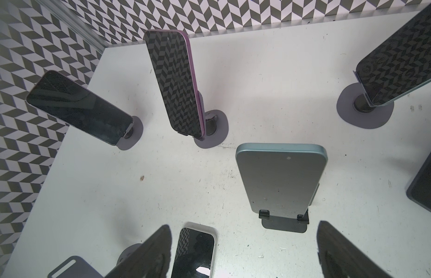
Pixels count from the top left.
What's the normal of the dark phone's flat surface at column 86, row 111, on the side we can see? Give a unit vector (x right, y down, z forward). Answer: x=0.50, y=0.11, z=-0.86
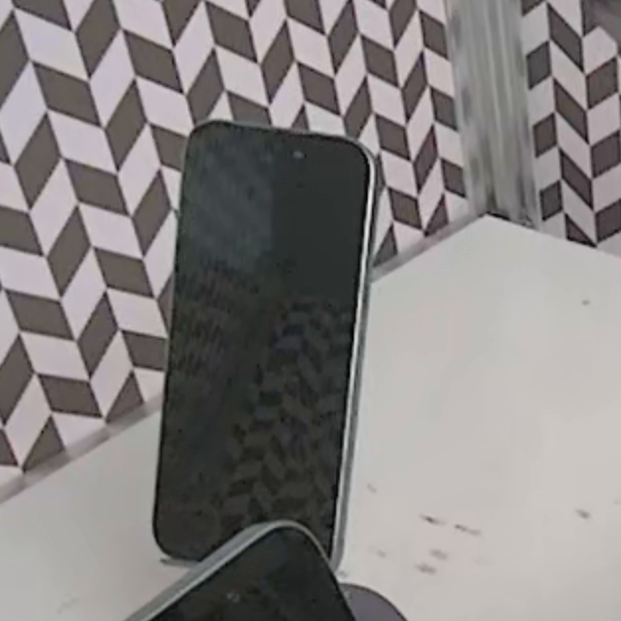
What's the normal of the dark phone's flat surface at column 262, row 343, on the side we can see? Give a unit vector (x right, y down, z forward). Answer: x=-0.34, y=-0.12, z=-0.93
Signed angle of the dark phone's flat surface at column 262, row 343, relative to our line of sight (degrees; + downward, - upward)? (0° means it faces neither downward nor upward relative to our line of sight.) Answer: -6
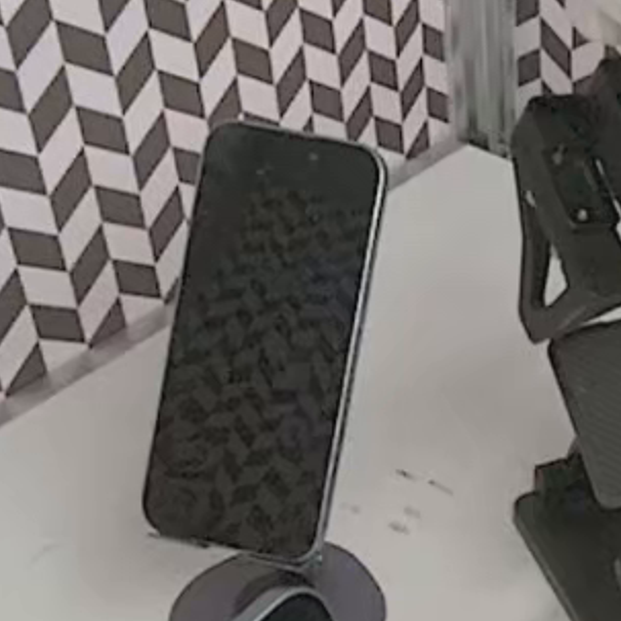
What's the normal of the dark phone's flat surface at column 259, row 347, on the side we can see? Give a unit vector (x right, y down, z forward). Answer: x=-0.33, y=-0.01, z=-0.94
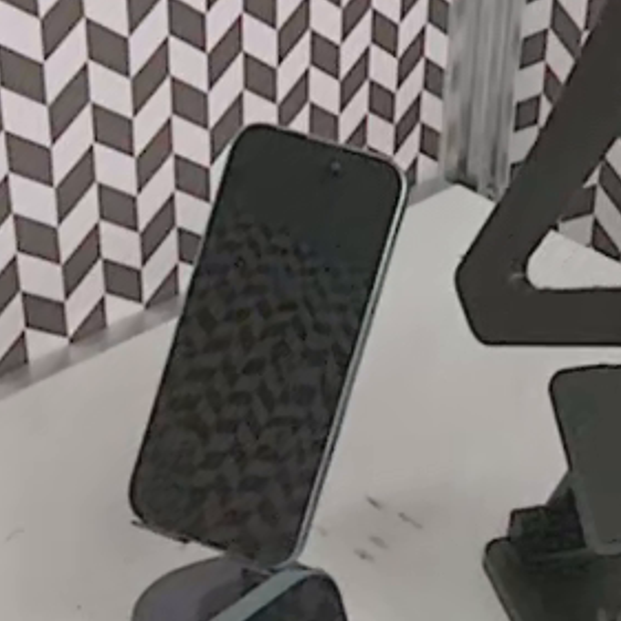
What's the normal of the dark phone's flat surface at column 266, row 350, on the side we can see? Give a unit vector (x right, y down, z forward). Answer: x=-0.26, y=-0.08, z=-0.96
